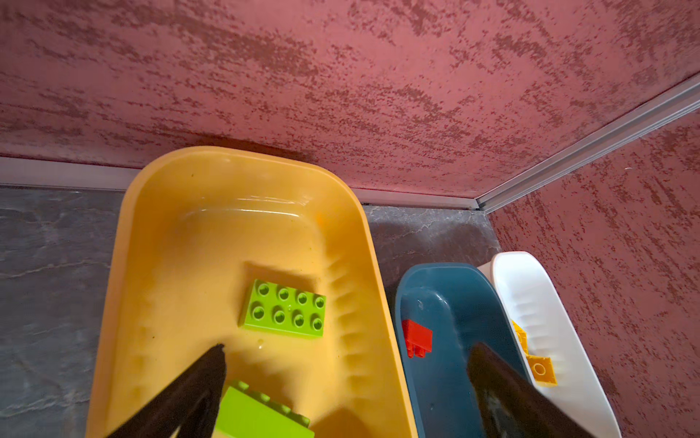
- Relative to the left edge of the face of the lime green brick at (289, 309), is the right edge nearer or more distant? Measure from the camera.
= more distant
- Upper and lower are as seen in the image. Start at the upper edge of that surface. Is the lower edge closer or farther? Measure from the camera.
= closer
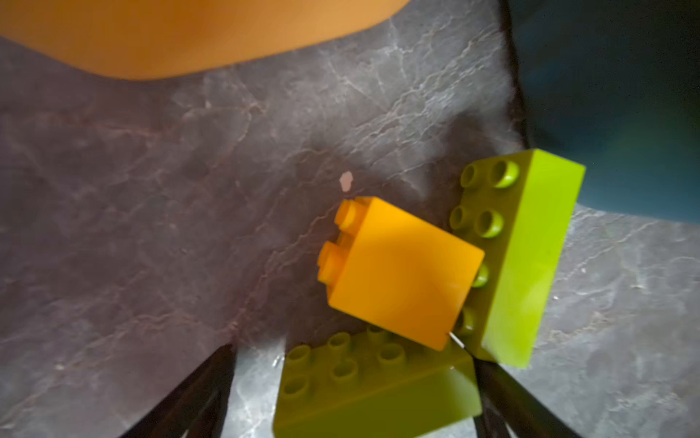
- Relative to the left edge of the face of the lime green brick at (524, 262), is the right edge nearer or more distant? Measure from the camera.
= more distant
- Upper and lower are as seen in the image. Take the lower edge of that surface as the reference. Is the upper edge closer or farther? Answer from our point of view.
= closer
